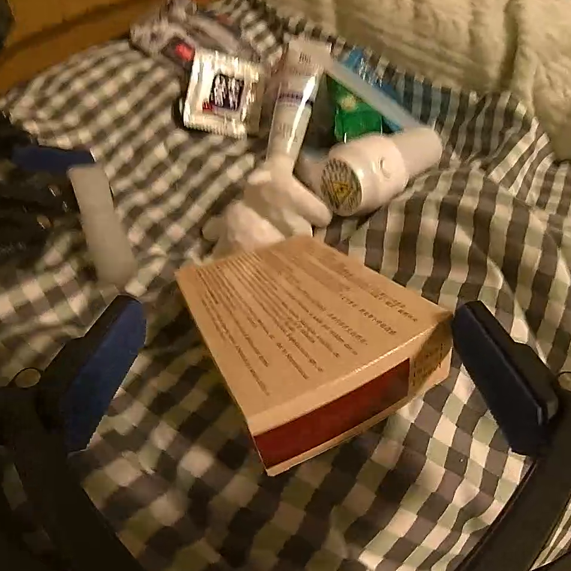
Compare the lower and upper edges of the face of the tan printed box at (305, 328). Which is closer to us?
lower
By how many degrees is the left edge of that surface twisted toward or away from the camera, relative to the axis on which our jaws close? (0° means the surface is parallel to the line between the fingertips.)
away by 7°
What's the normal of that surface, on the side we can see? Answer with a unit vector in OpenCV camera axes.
(-0.13, -0.86, -0.49)
